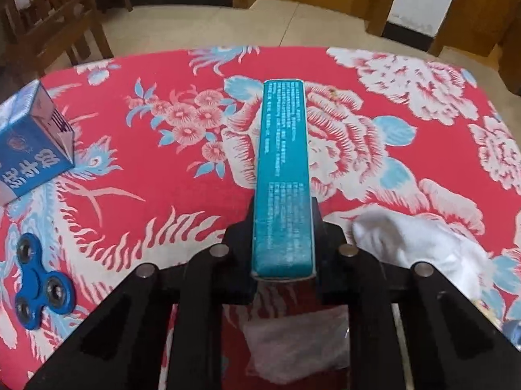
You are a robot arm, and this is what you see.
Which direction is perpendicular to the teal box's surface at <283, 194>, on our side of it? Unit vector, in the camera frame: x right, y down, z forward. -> [-0.10, -0.43, -0.90]
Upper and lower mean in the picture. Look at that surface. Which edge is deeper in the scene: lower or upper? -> upper
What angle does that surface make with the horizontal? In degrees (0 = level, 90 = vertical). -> 6 degrees
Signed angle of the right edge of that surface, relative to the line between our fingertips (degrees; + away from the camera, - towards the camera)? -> -1
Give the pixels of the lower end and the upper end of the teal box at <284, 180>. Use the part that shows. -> <285, 280> and <283, 79>
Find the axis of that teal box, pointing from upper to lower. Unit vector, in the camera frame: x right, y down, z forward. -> [-0.04, 0.90, -0.43]
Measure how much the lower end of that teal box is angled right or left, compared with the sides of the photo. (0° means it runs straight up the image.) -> 0 degrees
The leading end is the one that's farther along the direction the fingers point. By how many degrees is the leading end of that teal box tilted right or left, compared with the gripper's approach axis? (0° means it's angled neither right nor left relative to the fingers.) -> 1 degree left
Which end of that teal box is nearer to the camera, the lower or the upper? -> lower
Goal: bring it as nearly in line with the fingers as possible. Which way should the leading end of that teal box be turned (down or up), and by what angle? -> turn it 37 degrees down
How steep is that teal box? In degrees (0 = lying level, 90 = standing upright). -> 1 degree
